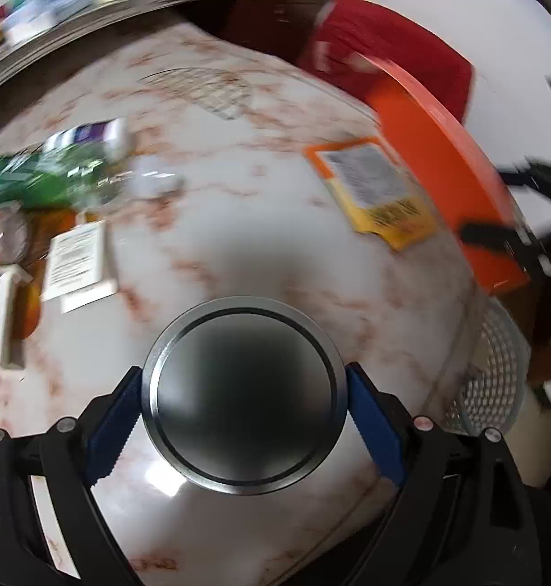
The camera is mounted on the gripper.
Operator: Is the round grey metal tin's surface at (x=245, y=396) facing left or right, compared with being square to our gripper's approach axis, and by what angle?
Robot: Left by 1°
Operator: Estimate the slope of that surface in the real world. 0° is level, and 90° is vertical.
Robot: 6°
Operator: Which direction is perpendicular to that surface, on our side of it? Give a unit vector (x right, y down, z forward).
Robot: [0.13, -0.21, -0.97]
